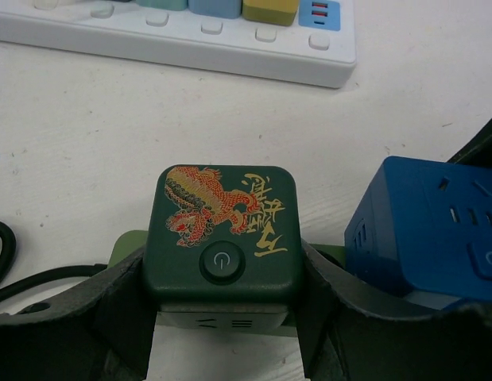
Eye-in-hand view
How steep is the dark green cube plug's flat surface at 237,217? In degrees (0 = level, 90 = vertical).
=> 9 degrees
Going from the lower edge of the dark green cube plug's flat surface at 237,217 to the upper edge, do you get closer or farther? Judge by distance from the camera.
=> Farther
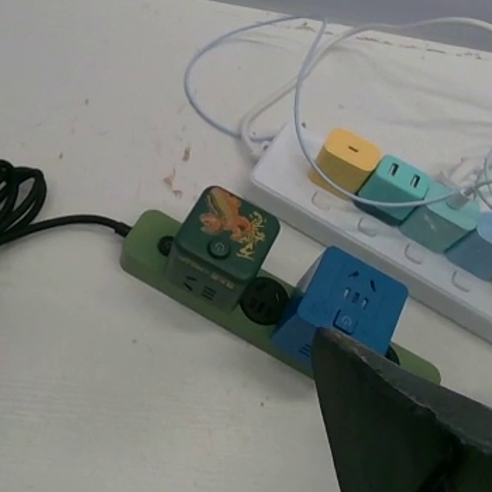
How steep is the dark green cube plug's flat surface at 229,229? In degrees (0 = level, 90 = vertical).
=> 0 degrees
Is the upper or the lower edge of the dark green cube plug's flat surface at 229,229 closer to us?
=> Lower
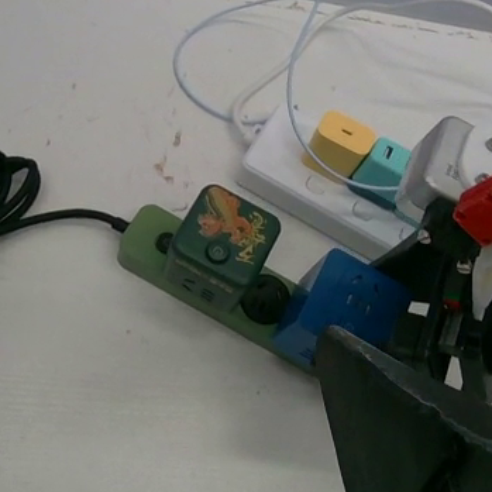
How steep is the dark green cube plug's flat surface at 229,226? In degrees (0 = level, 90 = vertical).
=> 6 degrees
